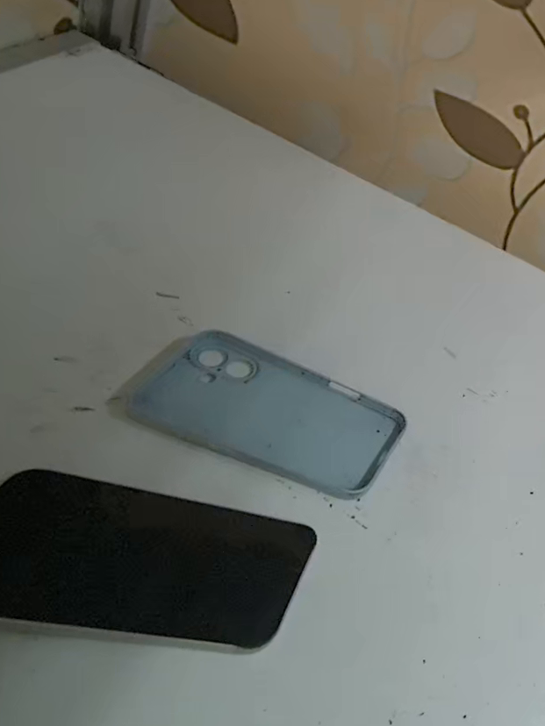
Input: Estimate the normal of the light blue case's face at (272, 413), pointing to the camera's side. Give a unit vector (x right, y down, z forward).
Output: x=0.16, y=-0.61, z=-0.77
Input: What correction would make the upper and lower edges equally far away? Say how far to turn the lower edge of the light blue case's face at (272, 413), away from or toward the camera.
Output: turn it 35 degrees away from the camera
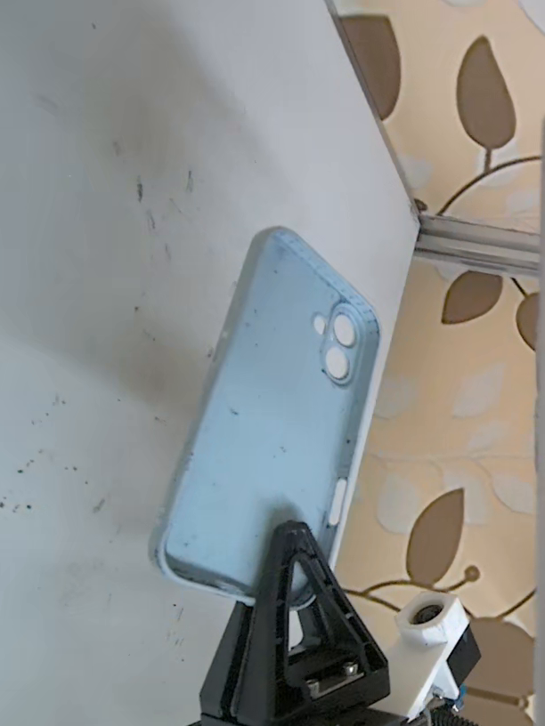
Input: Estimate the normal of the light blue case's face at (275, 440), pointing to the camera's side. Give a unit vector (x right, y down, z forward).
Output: x=0.63, y=-0.25, z=-0.73
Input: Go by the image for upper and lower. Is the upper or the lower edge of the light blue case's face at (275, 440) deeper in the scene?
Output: upper
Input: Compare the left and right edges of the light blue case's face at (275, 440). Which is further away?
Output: right
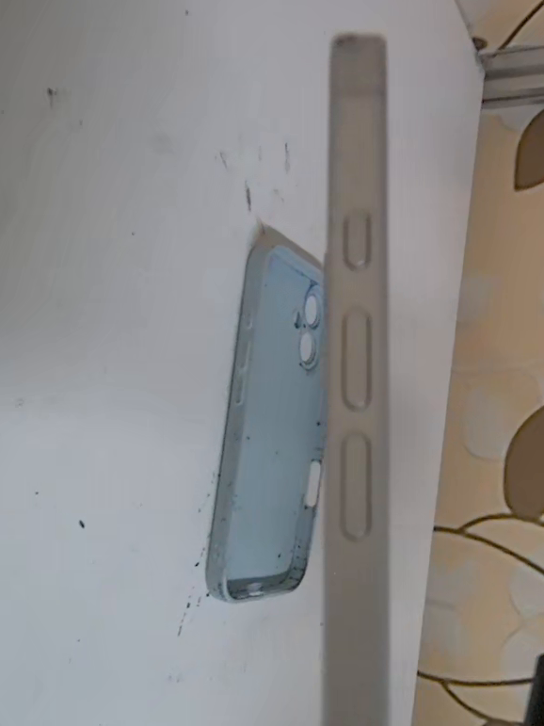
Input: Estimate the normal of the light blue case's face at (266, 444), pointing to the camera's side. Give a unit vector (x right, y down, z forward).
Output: x=0.83, y=0.06, z=-0.55
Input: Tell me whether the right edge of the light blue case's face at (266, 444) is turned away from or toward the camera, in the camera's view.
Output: away
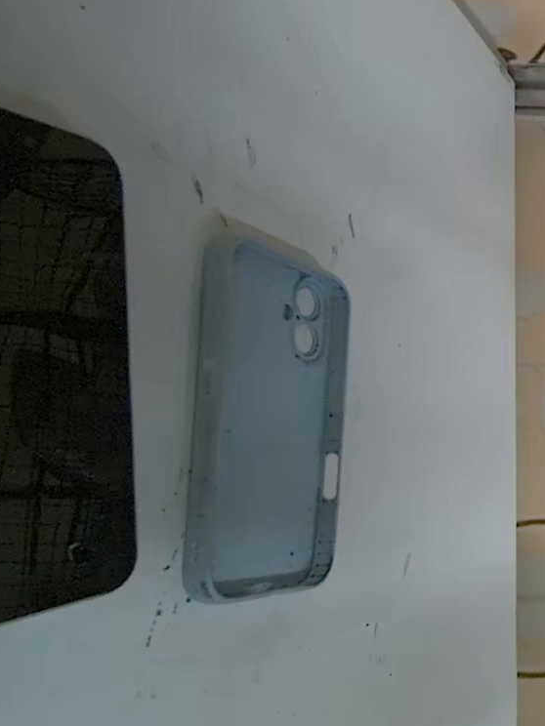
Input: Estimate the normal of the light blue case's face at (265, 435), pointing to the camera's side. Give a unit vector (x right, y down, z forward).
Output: x=0.81, y=-0.03, z=-0.59
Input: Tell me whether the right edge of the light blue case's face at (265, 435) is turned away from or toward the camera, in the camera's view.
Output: away
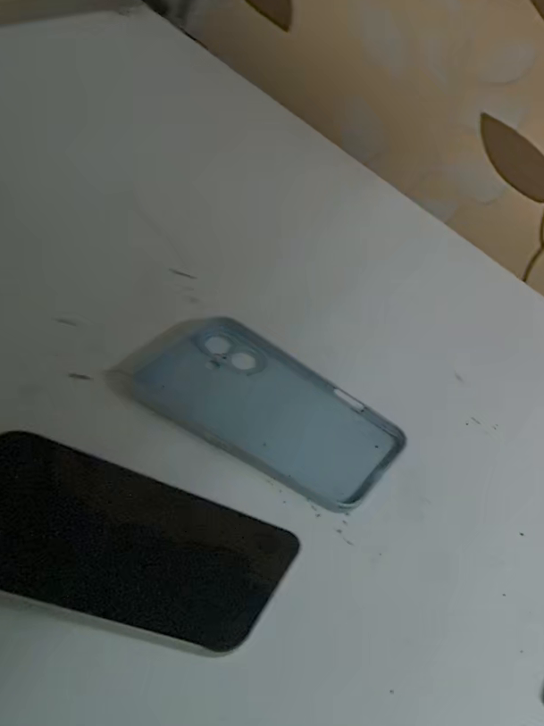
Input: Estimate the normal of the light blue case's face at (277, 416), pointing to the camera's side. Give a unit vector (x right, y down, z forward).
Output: x=0.28, y=-0.58, z=-0.77
